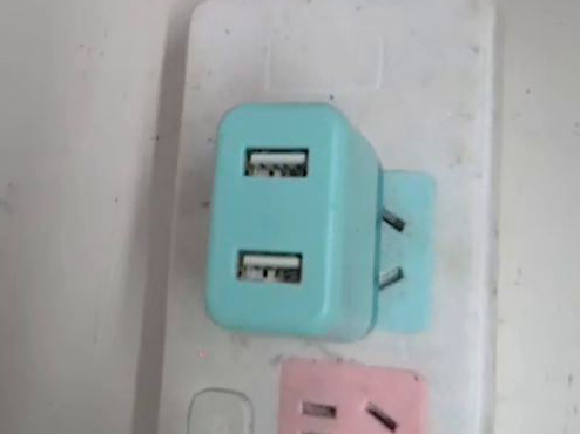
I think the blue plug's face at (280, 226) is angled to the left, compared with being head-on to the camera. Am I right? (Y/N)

Y

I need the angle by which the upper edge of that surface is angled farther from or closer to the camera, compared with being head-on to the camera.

farther from the camera by 8°

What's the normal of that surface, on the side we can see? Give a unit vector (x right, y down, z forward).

[-0.28, -0.14, -0.95]

